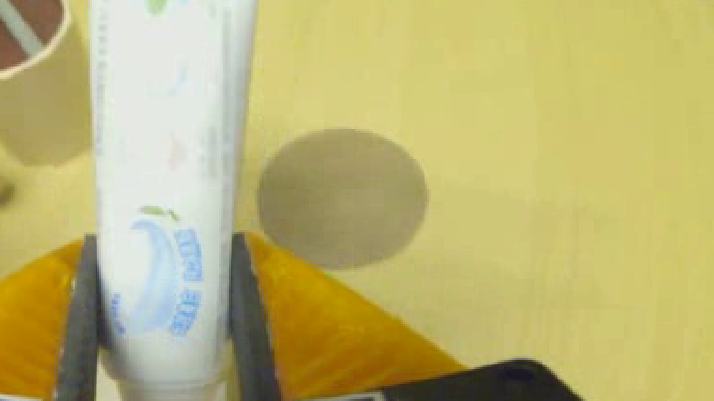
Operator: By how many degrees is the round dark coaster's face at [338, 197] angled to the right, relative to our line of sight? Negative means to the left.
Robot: 5
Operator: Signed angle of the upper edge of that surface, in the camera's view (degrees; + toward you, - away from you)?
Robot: -24
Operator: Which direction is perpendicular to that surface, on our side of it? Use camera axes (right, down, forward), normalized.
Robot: [0.10, -0.39, -0.91]
